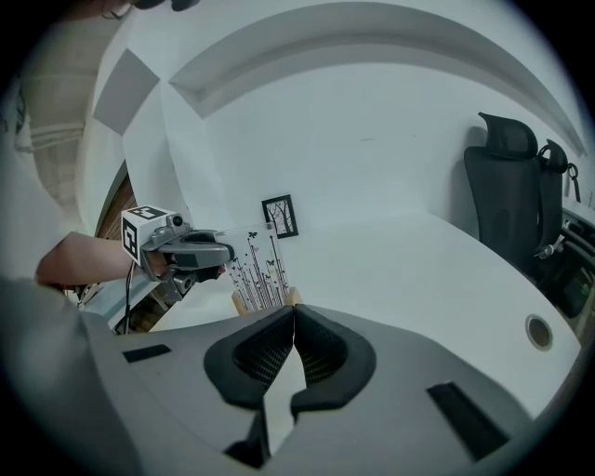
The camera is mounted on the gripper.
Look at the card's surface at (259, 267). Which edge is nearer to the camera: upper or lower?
the upper edge
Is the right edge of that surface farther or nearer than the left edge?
nearer
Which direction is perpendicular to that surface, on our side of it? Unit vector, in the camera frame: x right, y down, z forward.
x=-0.17, y=0.33, z=-0.93
